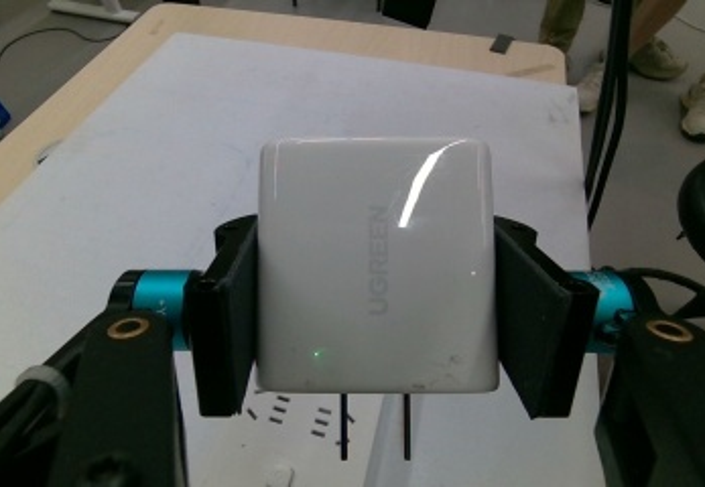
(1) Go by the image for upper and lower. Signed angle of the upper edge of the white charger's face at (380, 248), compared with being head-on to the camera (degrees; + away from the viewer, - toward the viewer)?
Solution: -1
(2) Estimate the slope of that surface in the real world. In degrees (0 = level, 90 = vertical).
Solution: 37°.
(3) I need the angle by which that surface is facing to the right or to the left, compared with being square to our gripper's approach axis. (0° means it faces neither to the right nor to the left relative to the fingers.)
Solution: 3° left.
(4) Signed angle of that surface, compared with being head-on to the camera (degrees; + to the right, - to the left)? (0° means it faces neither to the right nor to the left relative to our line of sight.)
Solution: 4
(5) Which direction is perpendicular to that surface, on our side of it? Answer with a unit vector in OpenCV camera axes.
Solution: x=0.00, y=0.01, z=-1.00
